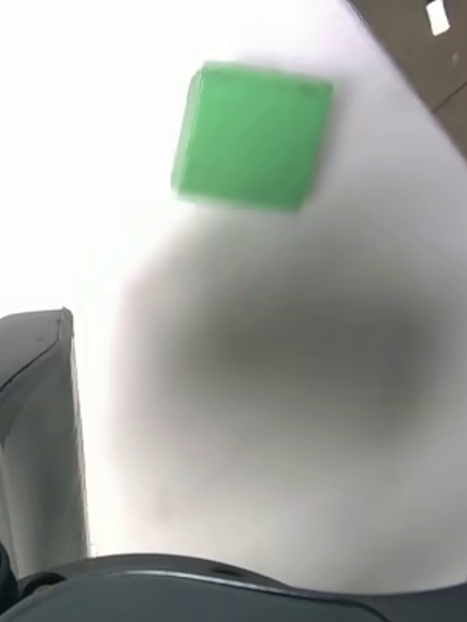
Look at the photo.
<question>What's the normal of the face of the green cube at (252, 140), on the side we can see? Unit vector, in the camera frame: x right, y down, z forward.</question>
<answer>x=0.19, y=0.23, z=-0.95</answer>
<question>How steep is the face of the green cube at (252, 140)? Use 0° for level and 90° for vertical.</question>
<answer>2°</answer>
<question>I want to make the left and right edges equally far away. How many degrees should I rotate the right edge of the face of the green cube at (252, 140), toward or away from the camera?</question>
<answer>Turn it toward the camera by 12°</answer>
